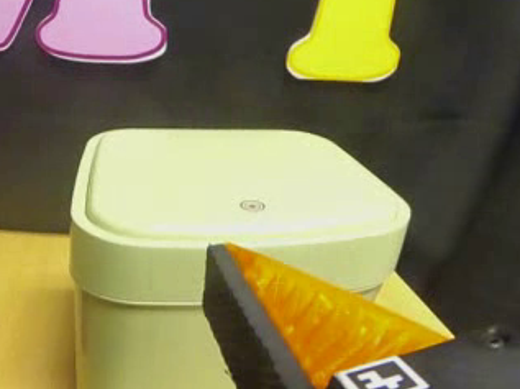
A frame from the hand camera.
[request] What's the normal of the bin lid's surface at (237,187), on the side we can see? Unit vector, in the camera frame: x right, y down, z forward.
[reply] (0.09, -0.90, -0.43)
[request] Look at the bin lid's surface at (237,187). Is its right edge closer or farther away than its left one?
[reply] farther away
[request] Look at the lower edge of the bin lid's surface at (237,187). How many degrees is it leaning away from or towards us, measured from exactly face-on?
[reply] towards by 65 degrees
